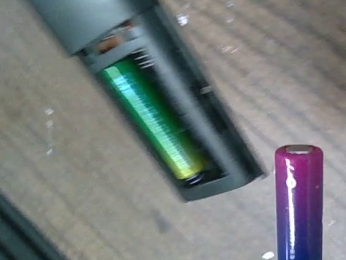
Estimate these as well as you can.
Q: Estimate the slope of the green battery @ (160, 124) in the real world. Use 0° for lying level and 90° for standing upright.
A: 24°
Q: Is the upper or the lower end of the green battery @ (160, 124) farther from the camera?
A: the lower end
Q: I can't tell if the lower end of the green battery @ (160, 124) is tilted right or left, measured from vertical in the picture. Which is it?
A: right
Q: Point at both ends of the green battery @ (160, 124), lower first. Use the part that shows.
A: (200, 180) and (115, 62)
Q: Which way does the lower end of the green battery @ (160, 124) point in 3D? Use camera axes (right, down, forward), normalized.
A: (0.55, 0.81, 0.19)
